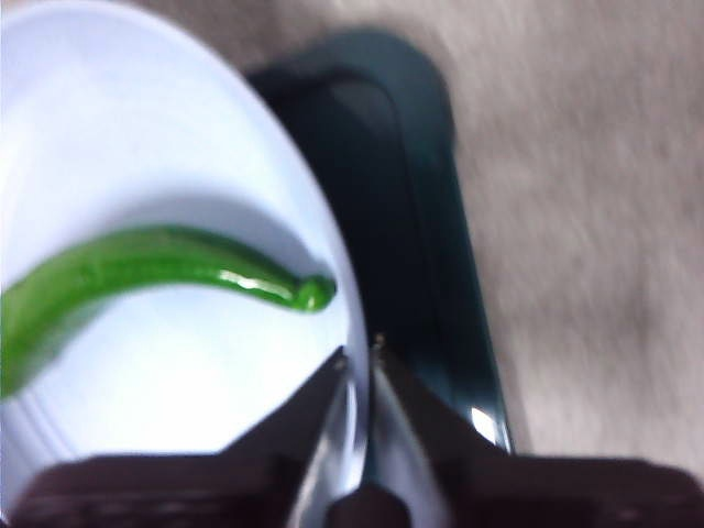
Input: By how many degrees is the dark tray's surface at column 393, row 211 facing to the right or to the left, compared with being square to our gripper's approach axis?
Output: Left by 26°
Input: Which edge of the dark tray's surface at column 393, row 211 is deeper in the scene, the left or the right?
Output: Left
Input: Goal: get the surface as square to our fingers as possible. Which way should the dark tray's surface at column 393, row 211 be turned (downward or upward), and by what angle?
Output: Turn it down by 11°
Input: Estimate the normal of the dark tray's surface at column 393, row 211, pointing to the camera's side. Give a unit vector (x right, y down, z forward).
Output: [-0.44, 0.15, -0.89]
